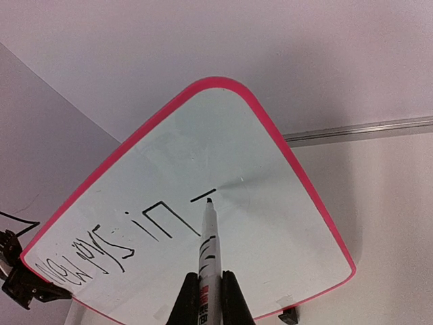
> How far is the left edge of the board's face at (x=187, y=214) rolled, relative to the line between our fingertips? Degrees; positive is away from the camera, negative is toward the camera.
1
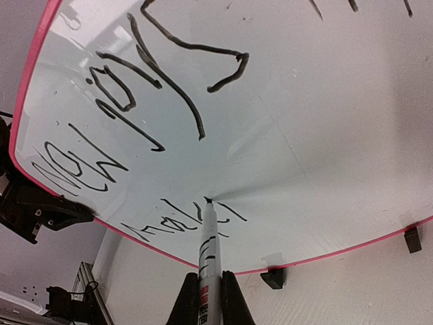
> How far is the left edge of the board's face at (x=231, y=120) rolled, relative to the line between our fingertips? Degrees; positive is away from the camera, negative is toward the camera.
7
